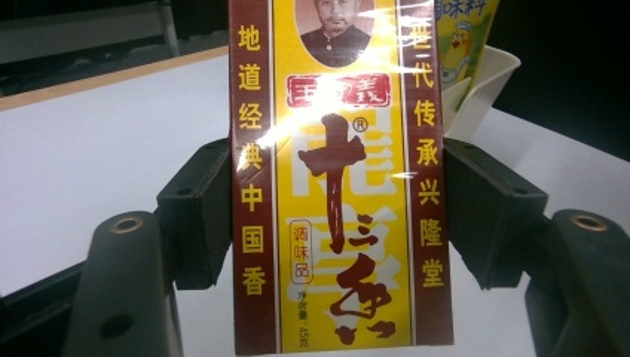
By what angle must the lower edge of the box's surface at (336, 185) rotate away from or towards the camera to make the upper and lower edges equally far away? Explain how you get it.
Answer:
Normal (right, down, forward): x=0.06, y=-0.06, z=-1.00
Result: Turn it 2 deg away from the camera.
